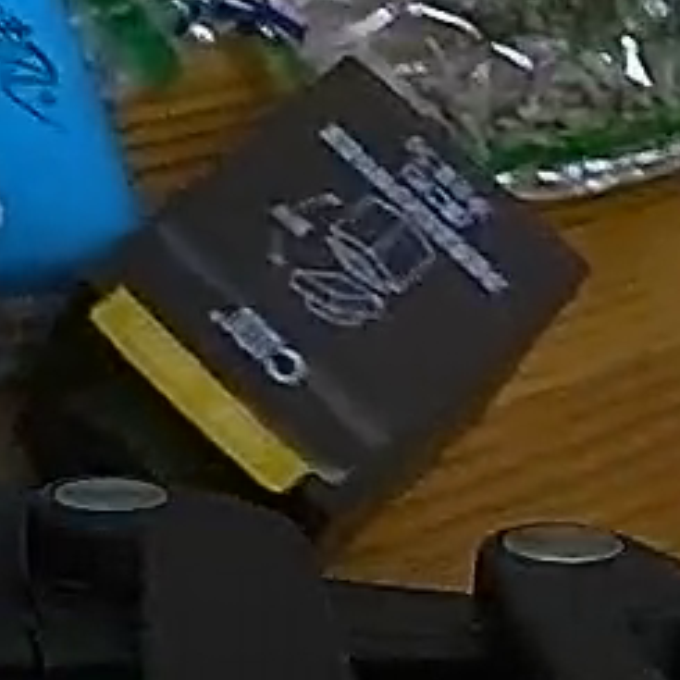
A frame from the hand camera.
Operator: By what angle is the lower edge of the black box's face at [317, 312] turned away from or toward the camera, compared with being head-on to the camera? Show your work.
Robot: Normal (right, down, forward): [0.31, -0.48, -0.82]
Result: Toward the camera by 31°.
